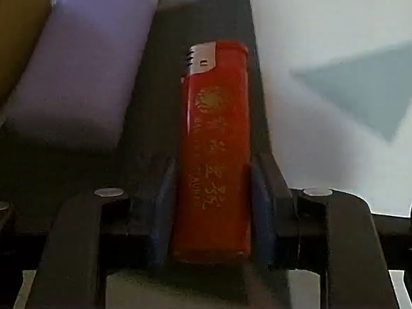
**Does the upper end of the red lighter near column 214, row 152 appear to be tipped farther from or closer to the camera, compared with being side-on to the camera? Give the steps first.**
Ends: upper column 215, row 40; lower column 212, row 263
Axis, lower to upper (right, down, forward): [0.02, -0.90, 0.44]
Result: farther

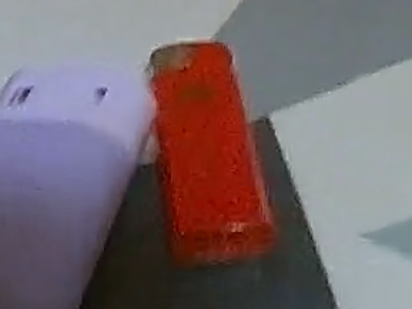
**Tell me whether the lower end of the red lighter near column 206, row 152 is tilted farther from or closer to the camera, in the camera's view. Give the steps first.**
Ends: lower column 226, row 262; upper column 186, row 42
Axis, upper to lower (right, down, forward): [0.11, 0.61, -0.78]
Result: closer

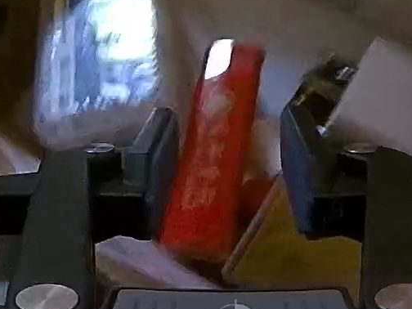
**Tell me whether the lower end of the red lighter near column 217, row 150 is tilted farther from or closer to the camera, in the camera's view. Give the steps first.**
Ends: lower column 196, row 259; upper column 238, row 41
Axis, upper to lower (right, down, forward): [-0.18, 0.92, -0.34]
Result: closer

